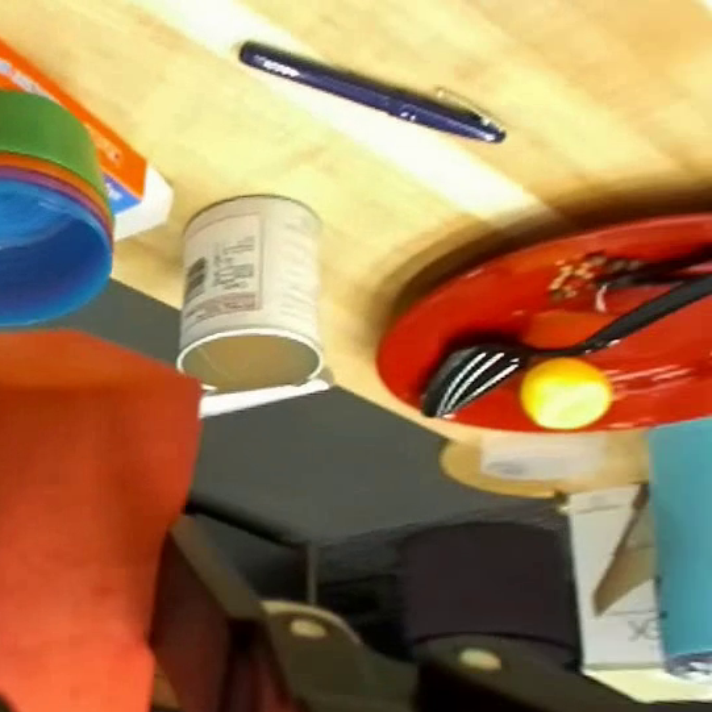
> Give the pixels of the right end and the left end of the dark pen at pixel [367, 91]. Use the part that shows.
[505, 136] and [239, 50]
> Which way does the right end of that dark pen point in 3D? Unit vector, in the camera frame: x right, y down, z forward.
[0.79, 0.25, 0.56]
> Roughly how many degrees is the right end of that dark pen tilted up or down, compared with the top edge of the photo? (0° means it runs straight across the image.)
18° down
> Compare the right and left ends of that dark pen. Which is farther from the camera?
the right end
